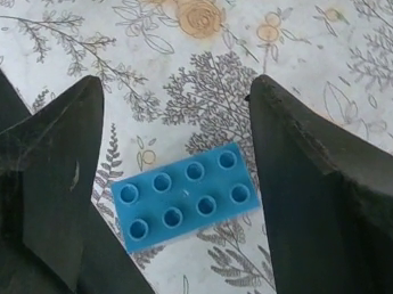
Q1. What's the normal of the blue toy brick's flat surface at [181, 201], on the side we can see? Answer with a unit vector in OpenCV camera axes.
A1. (-0.01, -0.25, -0.97)

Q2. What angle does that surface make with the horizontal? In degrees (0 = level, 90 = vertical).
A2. 2°

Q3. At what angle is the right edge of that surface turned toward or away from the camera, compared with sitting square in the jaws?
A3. 2° toward the camera

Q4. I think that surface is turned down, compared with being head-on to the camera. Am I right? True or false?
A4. false

